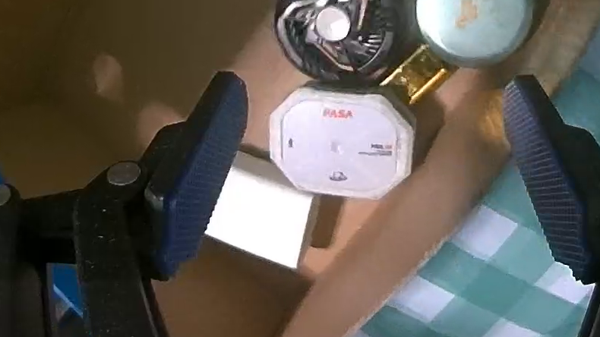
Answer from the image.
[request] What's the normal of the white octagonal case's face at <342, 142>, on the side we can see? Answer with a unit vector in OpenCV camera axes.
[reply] [-0.36, 0.34, -0.87]
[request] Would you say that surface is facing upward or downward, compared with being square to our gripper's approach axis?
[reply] upward
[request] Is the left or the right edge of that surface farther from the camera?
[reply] the left edge
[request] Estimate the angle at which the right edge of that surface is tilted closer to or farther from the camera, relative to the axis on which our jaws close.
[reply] closer to the camera by 13 deg
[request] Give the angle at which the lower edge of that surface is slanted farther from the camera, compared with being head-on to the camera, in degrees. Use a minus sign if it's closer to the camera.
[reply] 18
